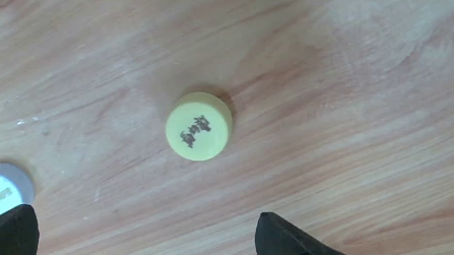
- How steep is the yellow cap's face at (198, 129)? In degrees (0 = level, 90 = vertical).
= 1 deg
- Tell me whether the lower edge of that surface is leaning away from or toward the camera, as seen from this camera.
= away from the camera
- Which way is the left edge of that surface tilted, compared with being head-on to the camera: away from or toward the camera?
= away from the camera
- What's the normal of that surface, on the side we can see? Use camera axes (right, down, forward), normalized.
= x=-0.10, y=0.35, z=-0.93
